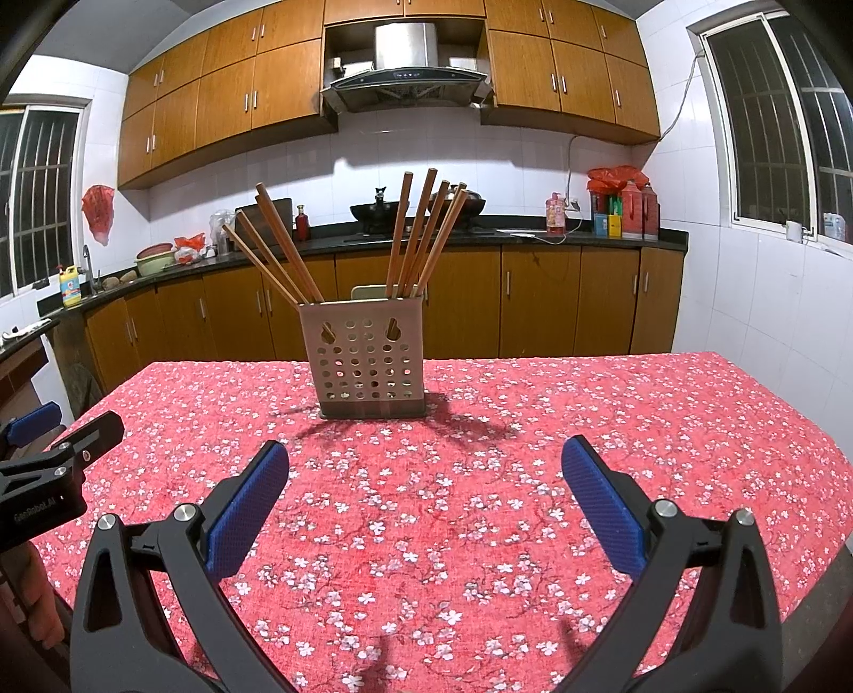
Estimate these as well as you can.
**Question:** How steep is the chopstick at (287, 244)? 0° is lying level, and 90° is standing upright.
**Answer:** 65°.

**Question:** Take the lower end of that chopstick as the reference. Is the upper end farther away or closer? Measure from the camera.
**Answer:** Closer.

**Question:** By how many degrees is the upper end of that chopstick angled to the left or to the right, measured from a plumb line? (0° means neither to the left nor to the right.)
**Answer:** 23° left.

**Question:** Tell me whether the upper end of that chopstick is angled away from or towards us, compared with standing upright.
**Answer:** Towards.

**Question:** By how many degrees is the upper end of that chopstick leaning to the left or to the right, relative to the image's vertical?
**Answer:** 29° left.

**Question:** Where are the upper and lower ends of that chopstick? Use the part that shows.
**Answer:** (256, 185) and (320, 303)

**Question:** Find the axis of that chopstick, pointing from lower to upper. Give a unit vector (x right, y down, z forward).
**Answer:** (-0.29, -0.70, -0.65)

